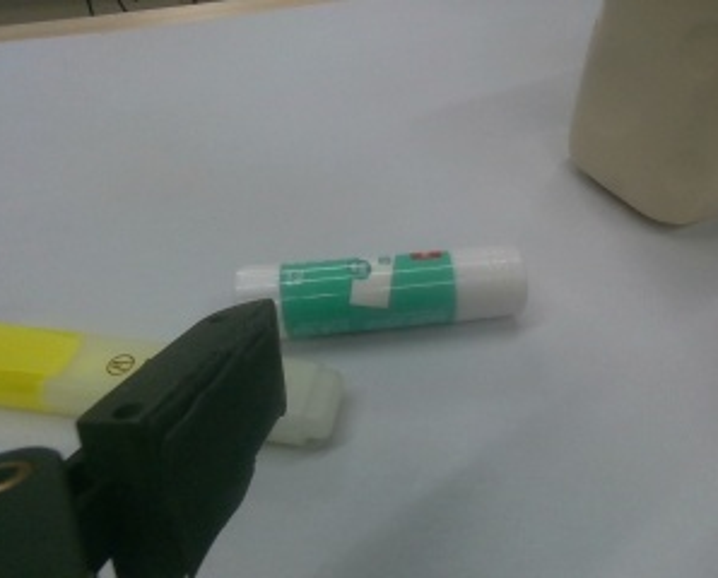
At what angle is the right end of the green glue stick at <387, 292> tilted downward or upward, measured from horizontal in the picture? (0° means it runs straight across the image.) 4° up
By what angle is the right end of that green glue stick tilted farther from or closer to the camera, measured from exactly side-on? 3° farther
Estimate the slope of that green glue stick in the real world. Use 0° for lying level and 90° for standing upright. 1°
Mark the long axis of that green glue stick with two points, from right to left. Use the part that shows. <526, 282> and <237, 303>
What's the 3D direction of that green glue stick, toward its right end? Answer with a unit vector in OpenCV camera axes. x=1.00, y=-0.07, z=0.00
